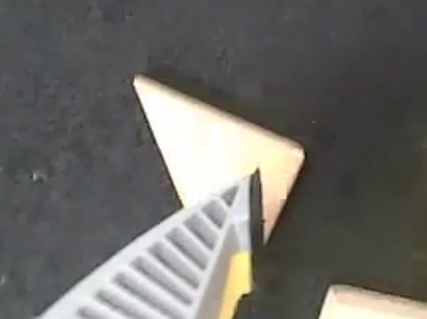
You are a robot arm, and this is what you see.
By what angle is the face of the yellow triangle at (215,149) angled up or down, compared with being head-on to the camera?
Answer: 7° down
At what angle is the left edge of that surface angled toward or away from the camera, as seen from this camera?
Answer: 1° away
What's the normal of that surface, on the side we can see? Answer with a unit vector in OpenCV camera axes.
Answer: (-0.02, 0.14, -0.99)
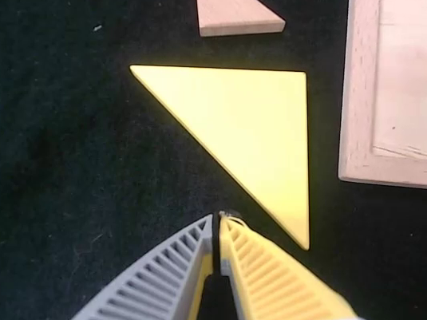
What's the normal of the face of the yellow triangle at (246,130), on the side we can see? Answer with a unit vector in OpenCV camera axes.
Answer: (-0.05, -0.13, -0.99)
